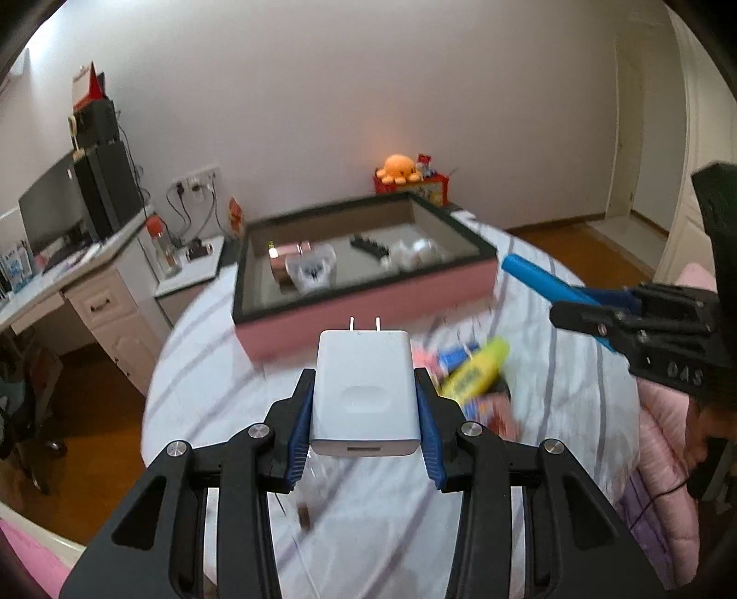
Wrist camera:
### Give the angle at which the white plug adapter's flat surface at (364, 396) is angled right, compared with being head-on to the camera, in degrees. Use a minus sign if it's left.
1

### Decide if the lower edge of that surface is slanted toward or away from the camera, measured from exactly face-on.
toward

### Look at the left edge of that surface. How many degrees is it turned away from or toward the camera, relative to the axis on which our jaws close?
away by 1 deg

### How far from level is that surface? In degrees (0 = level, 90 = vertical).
10 deg

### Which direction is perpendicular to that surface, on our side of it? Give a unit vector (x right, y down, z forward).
[0.02, -0.69, -0.72]

